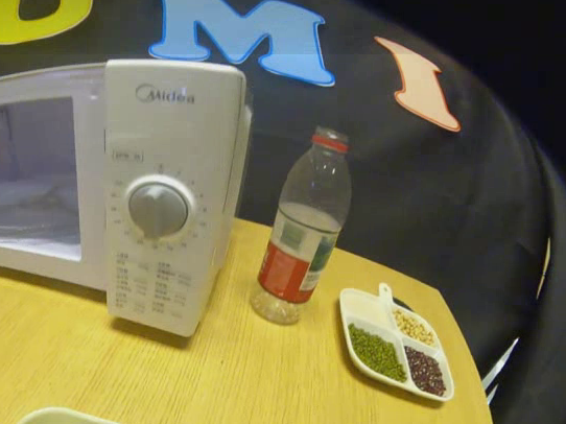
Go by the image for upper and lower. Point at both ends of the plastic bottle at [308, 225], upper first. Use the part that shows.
[333, 131] and [269, 320]
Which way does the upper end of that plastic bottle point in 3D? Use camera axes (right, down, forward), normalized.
[0.29, -0.94, -0.19]
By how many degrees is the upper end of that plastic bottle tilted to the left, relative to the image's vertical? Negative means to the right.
-19
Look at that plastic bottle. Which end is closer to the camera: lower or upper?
the upper end
